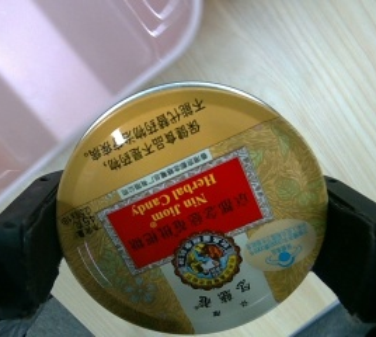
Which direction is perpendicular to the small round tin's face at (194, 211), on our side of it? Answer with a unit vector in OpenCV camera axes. (0.09, 0.28, -0.96)
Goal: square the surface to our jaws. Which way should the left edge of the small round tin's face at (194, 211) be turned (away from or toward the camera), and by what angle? Turn it toward the camera by 1°.
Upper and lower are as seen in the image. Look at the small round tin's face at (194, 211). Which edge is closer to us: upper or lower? Upper.
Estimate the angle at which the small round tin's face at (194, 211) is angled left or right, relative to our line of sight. Right by 6°.
